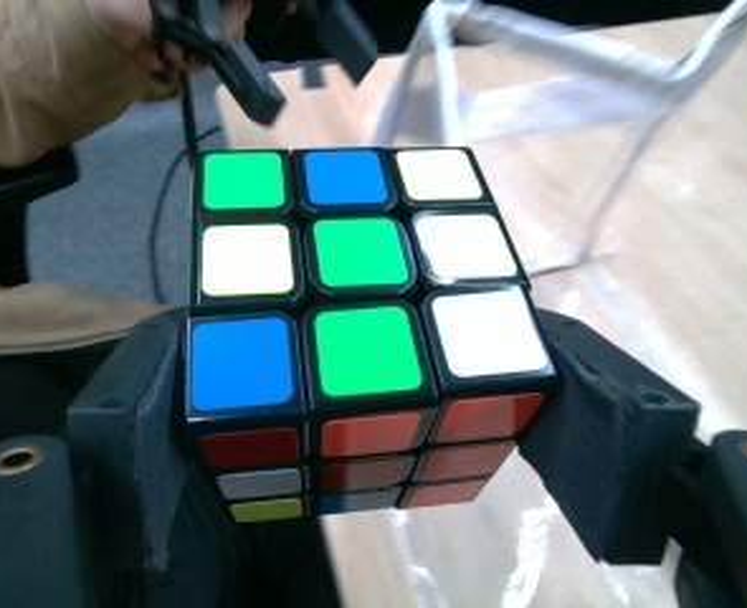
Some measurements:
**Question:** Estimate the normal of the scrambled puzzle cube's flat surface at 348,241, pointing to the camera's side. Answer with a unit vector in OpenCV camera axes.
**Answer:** x=0.14, y=-0.54, z=-0.83

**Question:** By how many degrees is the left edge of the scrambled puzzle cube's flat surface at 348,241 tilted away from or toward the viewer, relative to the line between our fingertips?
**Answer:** 2° toward the viewer

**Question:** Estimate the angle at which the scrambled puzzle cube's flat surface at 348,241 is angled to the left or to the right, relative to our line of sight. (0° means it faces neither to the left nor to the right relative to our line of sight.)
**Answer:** 7° to the right

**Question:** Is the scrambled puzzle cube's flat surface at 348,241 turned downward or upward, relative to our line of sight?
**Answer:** upward

